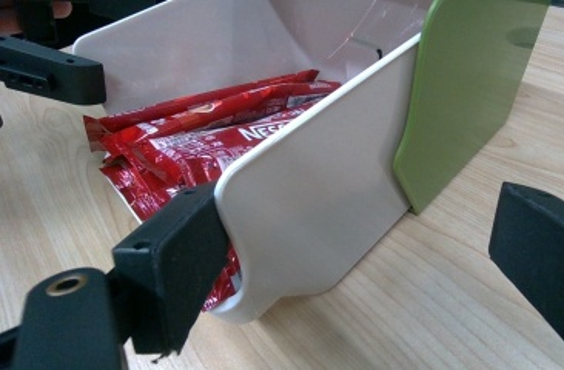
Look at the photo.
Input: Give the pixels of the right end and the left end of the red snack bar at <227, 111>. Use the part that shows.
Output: <339, 82> and <98, 144>
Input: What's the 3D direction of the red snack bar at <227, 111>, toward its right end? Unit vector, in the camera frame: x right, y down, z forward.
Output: (0.83, -0.35, 0.43)
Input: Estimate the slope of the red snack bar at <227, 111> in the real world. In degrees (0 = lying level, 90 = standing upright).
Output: 14°
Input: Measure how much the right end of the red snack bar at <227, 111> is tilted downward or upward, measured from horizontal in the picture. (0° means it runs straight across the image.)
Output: 14° up
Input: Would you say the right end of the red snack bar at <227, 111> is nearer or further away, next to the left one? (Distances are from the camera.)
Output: further away
